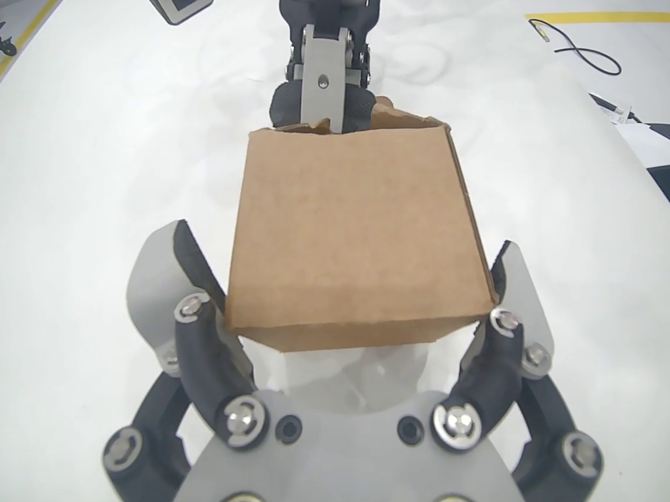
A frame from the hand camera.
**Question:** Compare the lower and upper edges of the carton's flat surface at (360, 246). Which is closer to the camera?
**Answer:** The lower edge.

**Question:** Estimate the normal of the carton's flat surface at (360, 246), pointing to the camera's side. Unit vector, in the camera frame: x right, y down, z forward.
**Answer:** [-0.09, -0.42, -0.90]

